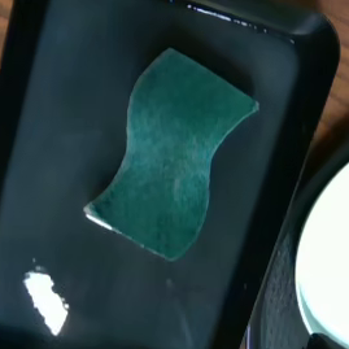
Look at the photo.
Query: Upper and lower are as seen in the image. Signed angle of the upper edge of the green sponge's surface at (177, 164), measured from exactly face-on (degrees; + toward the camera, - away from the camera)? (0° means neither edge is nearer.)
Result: 6
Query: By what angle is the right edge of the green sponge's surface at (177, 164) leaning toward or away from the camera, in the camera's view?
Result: 6 deg away
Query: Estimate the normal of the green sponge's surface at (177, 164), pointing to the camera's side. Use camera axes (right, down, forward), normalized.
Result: [0.10, 0.14, -0.99]
